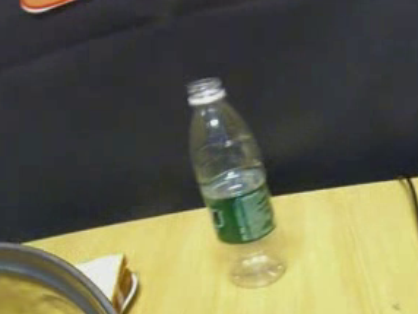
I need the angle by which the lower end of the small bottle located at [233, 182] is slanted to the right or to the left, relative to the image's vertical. right by 16°
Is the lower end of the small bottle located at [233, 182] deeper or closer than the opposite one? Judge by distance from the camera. deeper
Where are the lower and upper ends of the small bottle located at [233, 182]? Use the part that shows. [262, 286] and [202, 78]
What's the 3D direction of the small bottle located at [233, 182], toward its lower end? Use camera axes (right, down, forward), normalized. x=0.25, y=0.95, z=0.19
